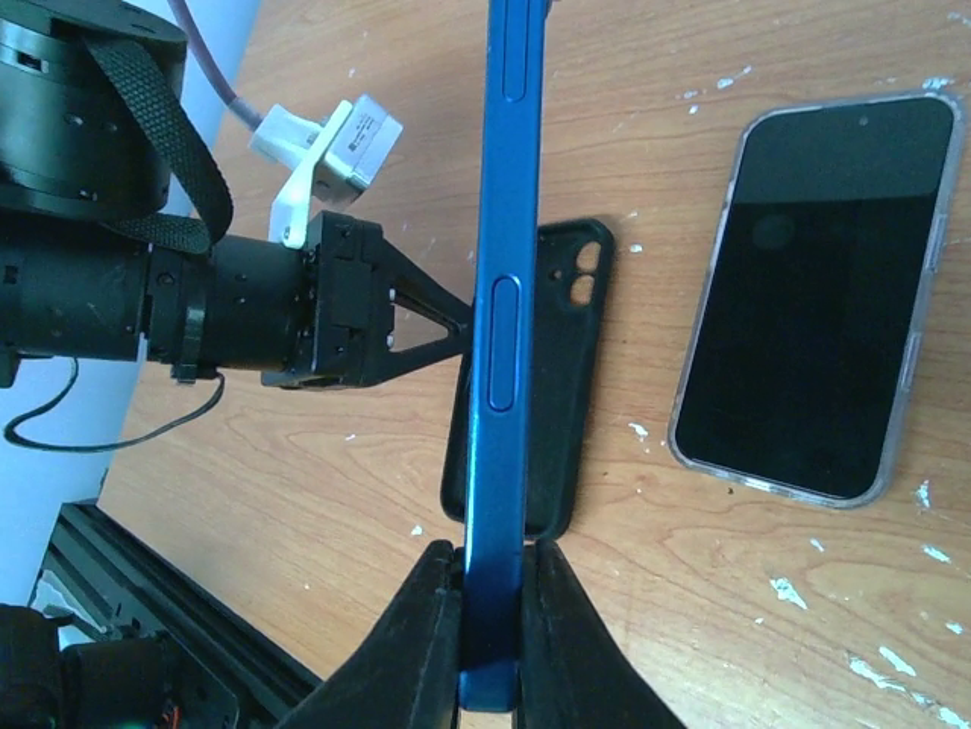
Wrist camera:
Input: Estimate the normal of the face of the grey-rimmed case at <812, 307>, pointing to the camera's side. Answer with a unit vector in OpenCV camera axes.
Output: x=-0.62, y=-0.24, z=-0.75
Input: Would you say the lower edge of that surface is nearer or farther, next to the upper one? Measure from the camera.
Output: Nearer.
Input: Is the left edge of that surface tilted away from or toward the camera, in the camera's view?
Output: Away from the camera.
